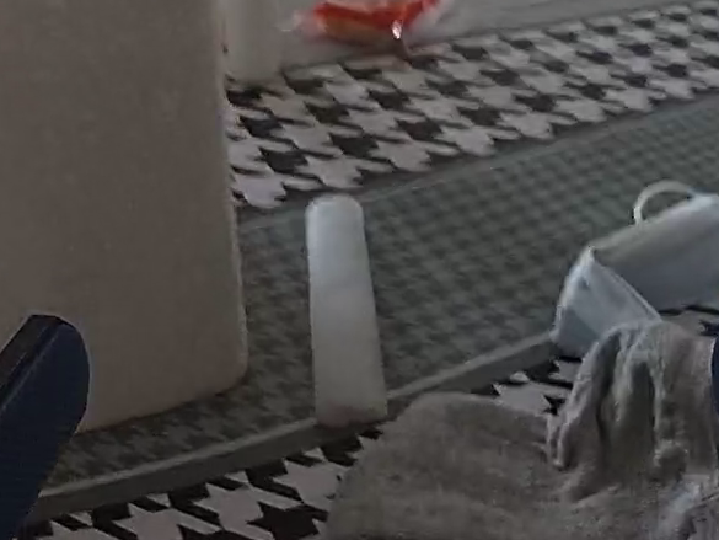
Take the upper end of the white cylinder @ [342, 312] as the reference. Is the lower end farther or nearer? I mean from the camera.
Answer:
Nearer
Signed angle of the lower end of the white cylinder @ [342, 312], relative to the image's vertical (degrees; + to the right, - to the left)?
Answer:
5
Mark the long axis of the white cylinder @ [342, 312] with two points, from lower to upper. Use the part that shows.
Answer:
[353, 429] and [332, 194]
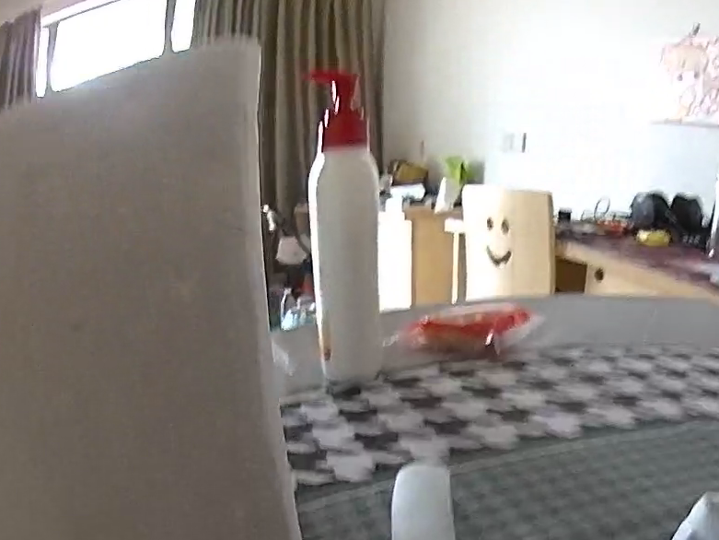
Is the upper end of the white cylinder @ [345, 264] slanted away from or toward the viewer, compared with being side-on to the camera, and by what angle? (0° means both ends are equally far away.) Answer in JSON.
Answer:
{"direction": "toward", "degrees": 4}
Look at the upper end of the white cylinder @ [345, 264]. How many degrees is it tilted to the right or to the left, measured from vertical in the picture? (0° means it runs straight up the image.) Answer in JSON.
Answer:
{"direction": "left", "degrees": 3}
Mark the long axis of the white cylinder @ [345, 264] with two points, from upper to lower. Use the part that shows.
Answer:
[342, 147] and [354, 382]
